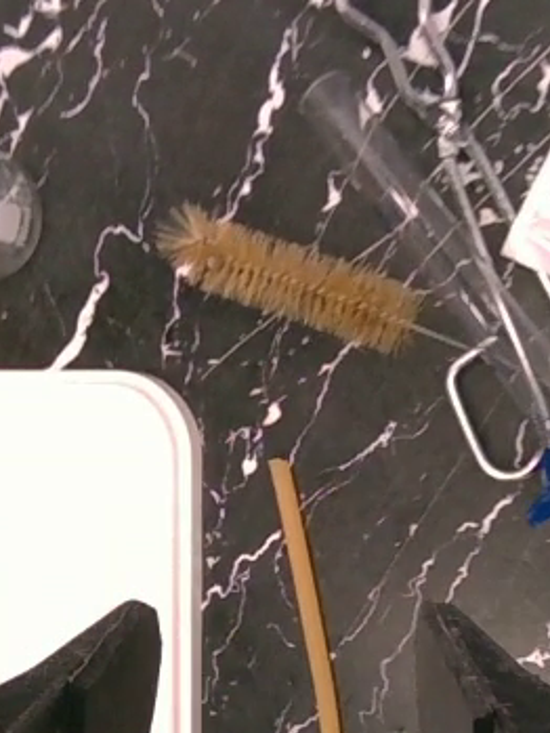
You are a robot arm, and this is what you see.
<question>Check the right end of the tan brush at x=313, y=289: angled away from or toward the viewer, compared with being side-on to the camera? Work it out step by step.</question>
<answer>Ends: right x=465, y=341; left x=156, y=236
Axis, left to right (right, down, forward): x=0.92, y=0.32, z=-0.24
Result: toward</answer>
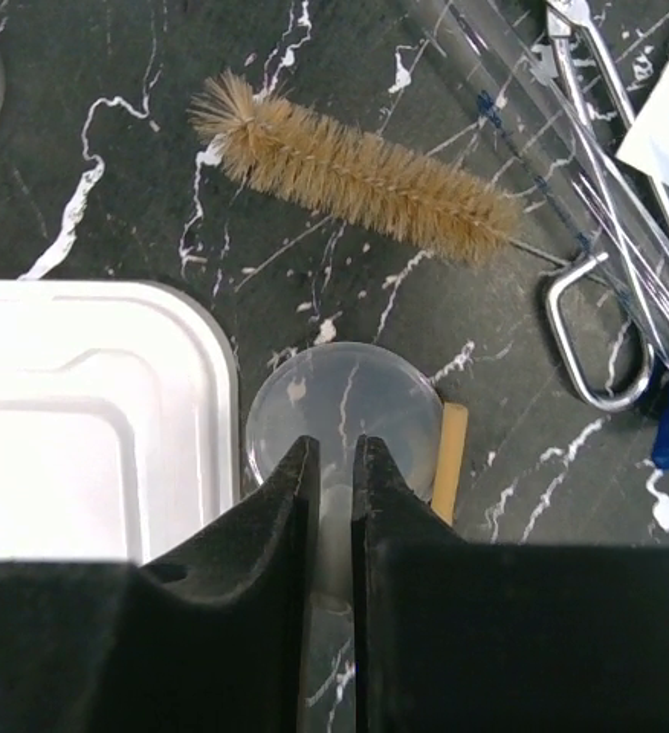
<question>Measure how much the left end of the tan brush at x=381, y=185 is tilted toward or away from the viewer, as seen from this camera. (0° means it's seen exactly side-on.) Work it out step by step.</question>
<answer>Ends: left x=187, y=113; right x=565, y=255
Axis, right to left (right, down, forward): x=-0.94, y=-0.32, z=-0.05
Result: toward by 2 degrees</answer>
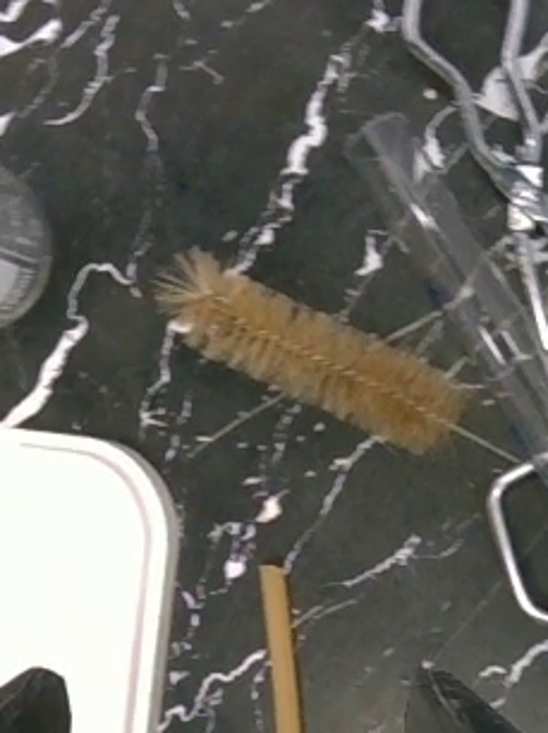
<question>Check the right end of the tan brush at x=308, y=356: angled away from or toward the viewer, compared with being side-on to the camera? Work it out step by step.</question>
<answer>Ends: right x=457, y=427; left x=157, y=284
Axis, left to right (right, down, forward): x=0.88, y=0.42, z=-0.21
Result: toward</answer>
